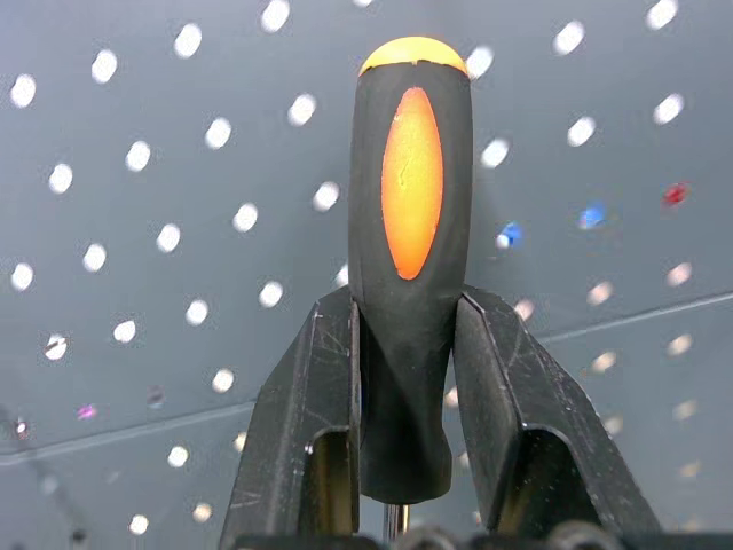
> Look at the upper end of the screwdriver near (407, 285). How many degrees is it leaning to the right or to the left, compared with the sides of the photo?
2 degrees right
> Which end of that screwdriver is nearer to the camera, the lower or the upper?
upper
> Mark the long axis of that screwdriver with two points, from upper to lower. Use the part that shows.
(414, 37) and (398, 537)
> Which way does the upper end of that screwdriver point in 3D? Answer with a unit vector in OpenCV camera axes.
(0.02, -0.99, -0.16)
